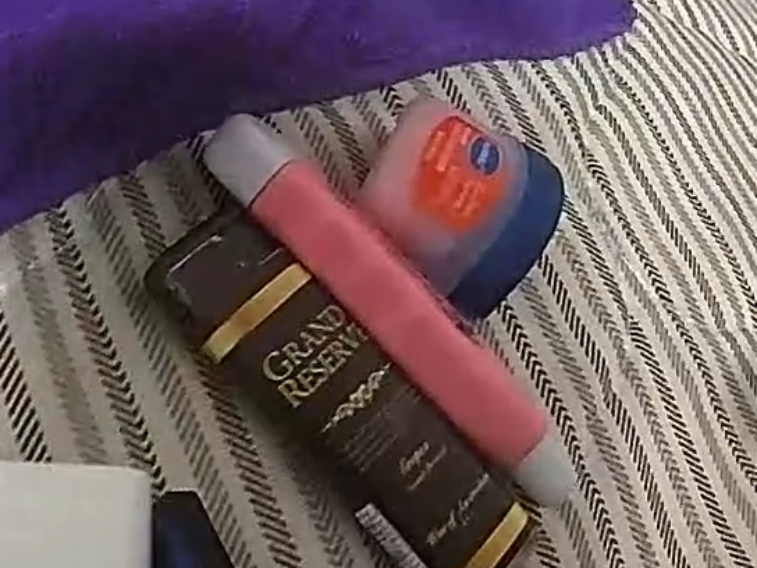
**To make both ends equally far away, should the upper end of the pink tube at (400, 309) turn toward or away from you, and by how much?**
turn it 3° away from me

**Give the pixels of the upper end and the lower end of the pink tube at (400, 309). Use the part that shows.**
(217, 130) and (567, 499)

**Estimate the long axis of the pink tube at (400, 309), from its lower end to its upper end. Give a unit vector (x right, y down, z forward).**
x=-0.71, y=-0.70, z=-0.01

